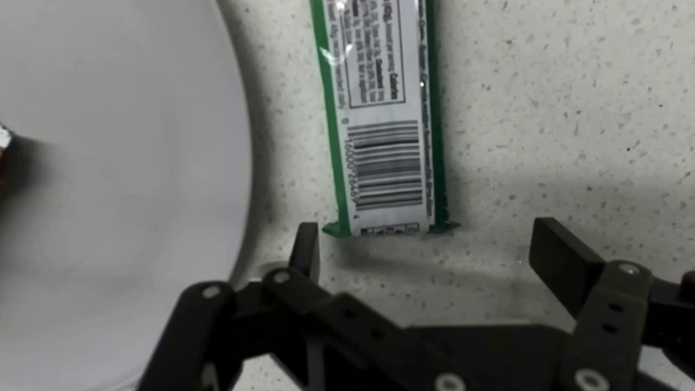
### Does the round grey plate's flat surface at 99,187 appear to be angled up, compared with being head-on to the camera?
No.

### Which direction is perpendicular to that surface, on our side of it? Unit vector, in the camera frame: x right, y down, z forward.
x=-0.04, y=0.31, z=-0.95

